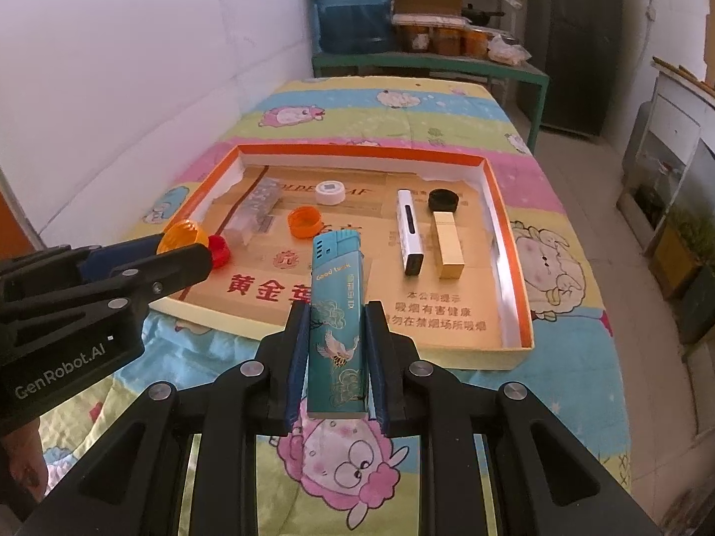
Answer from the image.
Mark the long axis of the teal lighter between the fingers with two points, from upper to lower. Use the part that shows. (x=336, y=229) and (x=337, y=418)
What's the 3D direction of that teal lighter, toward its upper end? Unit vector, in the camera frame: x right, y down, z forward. [-0.04, -0.87, 0.49]
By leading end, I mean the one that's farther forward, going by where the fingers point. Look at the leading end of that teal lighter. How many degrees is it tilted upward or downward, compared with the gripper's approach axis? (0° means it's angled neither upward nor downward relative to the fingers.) 39° up
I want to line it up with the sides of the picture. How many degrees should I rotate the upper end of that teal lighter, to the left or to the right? 0°
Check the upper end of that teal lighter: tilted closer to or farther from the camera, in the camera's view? farther
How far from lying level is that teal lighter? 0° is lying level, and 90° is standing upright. 11°
